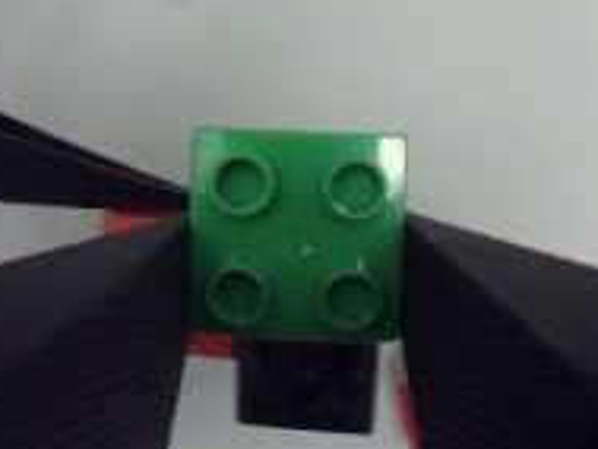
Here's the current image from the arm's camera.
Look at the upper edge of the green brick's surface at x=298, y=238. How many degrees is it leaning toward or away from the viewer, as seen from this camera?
Toward the viewer by 7°
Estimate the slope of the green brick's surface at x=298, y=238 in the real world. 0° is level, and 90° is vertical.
29°
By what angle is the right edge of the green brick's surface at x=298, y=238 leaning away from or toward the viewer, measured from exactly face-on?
Toward the viewer by 5°
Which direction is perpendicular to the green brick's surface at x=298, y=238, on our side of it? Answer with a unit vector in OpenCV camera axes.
[-0.09, 0.11, -0.99]
